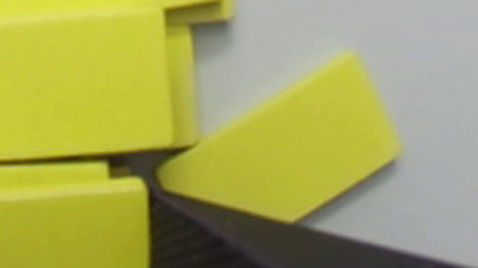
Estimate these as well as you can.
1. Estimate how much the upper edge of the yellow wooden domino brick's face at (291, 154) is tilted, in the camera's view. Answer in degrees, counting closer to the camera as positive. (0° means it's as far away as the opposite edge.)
9
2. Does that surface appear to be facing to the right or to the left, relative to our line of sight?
to the right
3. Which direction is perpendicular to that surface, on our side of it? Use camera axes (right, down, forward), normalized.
(0.19, 0.13, -0.97)
